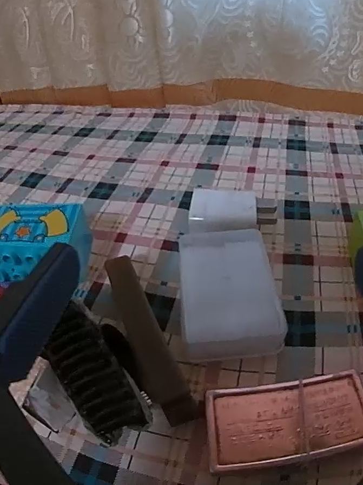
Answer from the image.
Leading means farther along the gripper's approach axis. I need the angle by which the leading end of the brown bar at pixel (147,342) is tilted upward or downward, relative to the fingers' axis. 13° upward
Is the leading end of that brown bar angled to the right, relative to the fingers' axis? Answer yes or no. no
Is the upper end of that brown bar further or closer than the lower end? further
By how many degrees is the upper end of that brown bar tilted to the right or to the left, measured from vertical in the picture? 22° to the left
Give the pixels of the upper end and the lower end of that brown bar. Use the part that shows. (116,257) and (184,423)
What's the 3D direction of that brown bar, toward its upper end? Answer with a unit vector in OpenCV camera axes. [-0.36, -0.64, 0.68]
